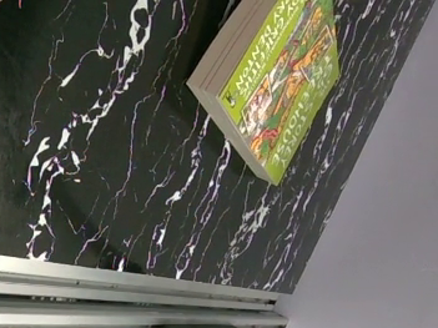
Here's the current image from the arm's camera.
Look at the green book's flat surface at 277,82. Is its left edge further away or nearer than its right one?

nearer

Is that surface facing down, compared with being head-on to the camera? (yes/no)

yes

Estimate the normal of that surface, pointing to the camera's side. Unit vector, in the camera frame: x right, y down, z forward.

x=0.83, y=0.35, z=-0.43

